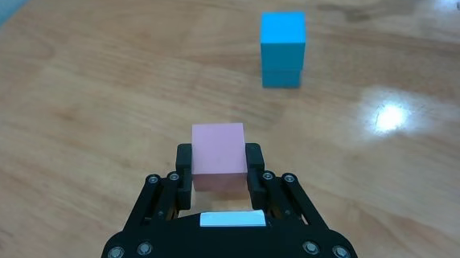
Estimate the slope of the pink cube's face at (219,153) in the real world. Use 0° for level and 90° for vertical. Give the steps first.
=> Normal (right, down, forward): [0.02, -0.48, -0.88]
Up: [-0.11, -0.46, -0.88]
Result: 7°
